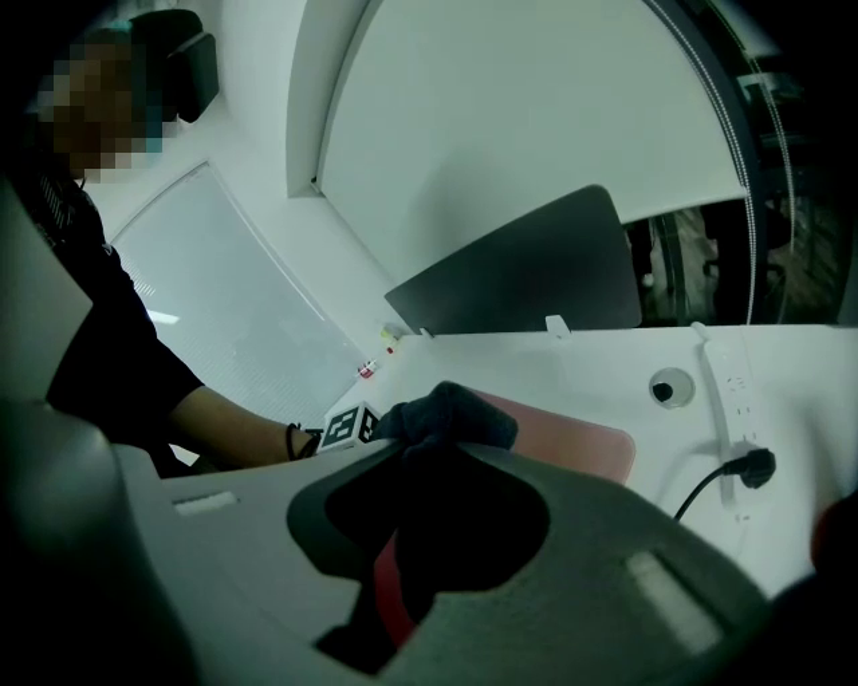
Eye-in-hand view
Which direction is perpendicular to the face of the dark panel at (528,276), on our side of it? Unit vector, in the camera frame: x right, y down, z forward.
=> [-0.63, 0.71, -0.33]
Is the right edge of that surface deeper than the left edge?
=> no
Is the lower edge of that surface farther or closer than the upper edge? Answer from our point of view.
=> farther
